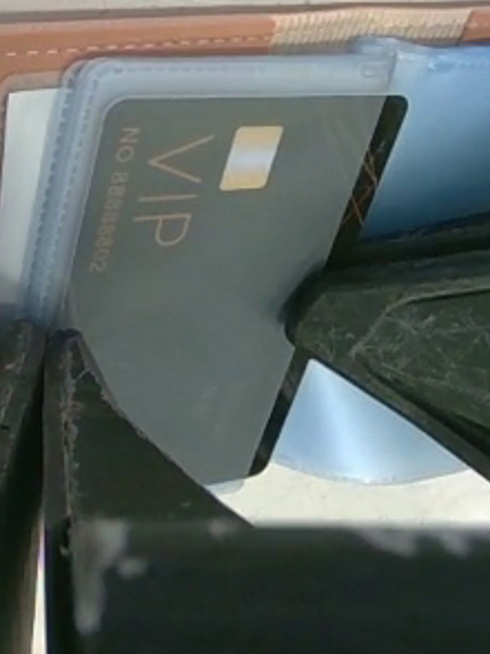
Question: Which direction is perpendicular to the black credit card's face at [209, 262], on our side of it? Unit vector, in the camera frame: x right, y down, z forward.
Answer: [0.52, 0.59, -0.62]

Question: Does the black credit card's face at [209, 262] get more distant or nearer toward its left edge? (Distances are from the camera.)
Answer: Nearer

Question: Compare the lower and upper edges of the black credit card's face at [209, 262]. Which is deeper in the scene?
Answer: The lower edge

